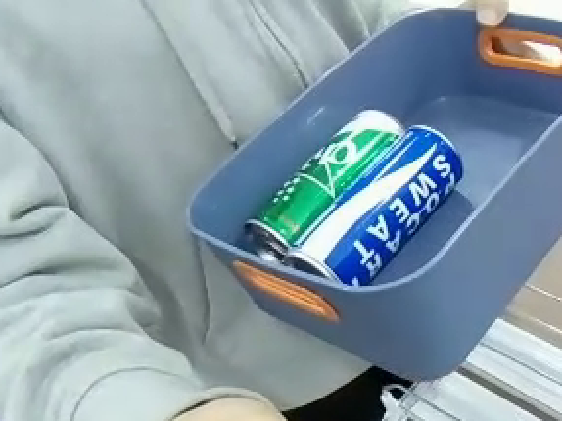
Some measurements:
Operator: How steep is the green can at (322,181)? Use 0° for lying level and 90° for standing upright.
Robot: 4 degrees
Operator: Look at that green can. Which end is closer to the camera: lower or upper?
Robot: lower
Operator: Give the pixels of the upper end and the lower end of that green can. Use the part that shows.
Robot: (389,114) and (256,251)
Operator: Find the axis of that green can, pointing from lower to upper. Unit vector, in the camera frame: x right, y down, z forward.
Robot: (0.65, -0.70, 0.32)
